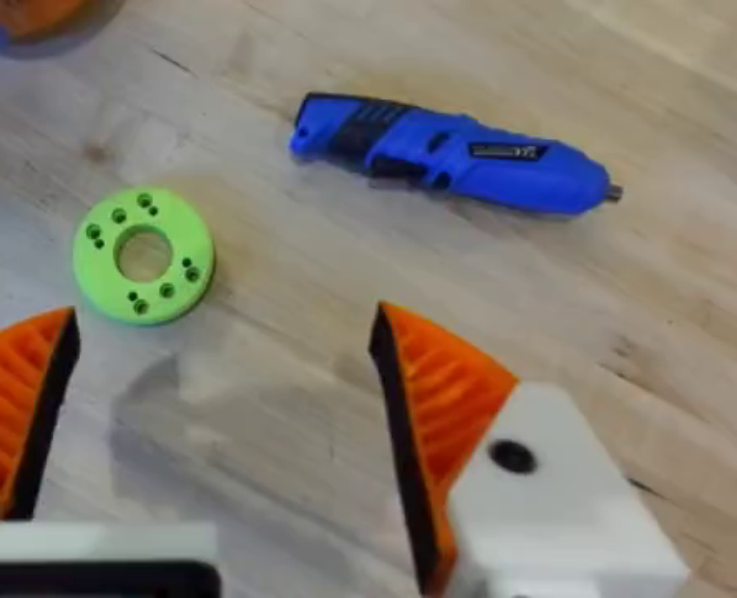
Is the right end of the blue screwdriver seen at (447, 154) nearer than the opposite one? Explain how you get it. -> Ends: right (620, 198); left (296, 117)
Axis, left to right (right, down, forward): [0.95, 0.27, 0.16]
Result: nope
